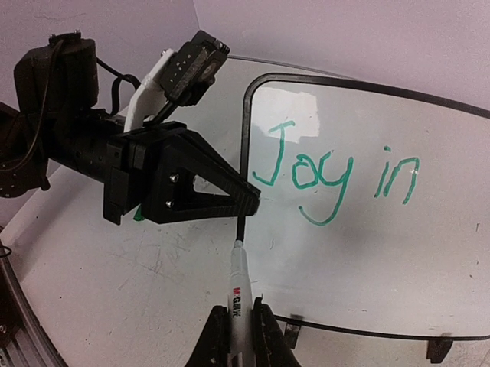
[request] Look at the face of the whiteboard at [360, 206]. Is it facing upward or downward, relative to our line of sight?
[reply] Downward.
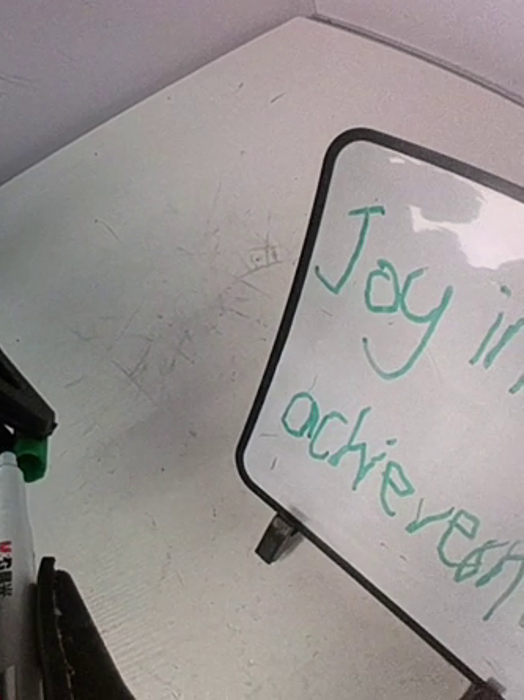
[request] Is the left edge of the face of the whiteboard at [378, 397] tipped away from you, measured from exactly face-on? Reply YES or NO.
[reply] YES
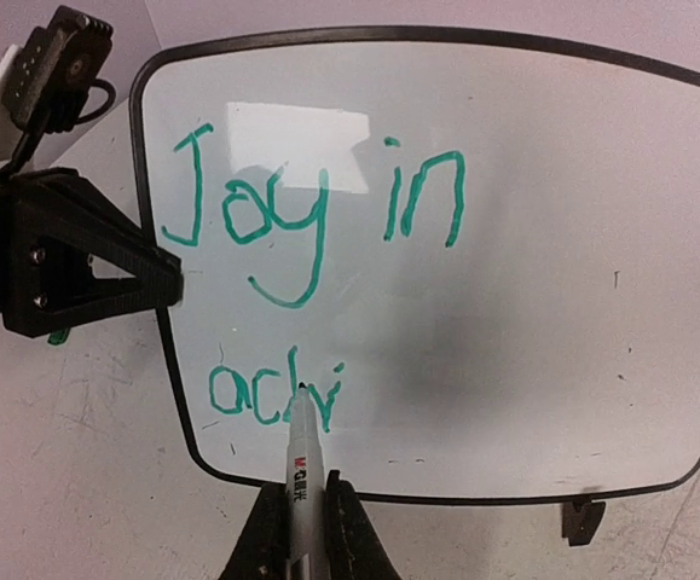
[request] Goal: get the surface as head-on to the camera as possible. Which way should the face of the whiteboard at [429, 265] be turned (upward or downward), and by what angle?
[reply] Turn it 20° upward.
